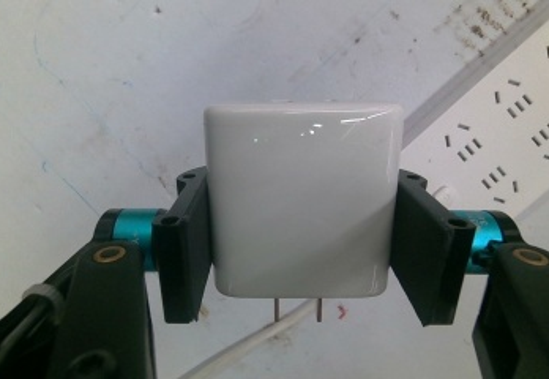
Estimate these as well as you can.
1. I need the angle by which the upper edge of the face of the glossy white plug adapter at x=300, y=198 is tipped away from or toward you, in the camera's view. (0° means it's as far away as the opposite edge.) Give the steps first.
Normal (right, down, forward): x=0.00, y=0.26, z=-0.96
Result: 17° toward me
